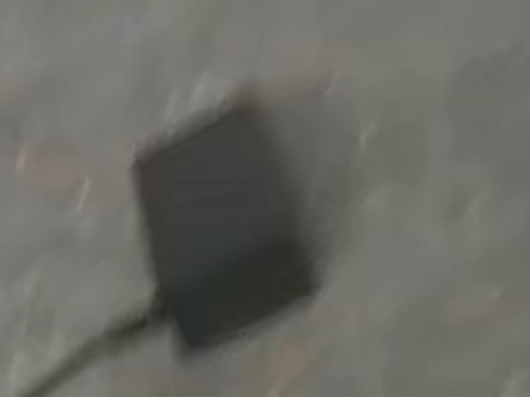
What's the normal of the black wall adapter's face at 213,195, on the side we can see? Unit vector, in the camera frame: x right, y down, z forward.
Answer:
[-0.32, -0.67, -0.67]
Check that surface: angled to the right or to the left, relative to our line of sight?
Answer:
Left
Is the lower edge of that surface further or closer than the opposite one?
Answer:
Closer
